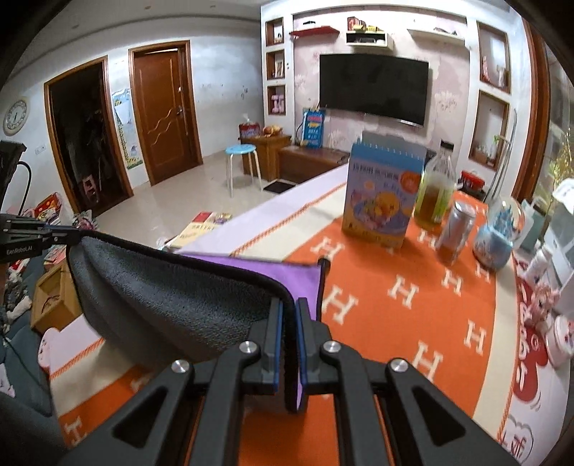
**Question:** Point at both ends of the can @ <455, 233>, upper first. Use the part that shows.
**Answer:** <466, 203> and <442, 262>

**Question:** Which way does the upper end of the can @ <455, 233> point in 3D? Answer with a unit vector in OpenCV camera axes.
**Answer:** x=-0.01, y=-0.84, z=-0.55

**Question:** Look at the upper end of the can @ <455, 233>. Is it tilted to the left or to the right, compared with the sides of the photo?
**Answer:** Right.

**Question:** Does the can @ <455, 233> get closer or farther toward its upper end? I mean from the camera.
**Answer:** Closer.

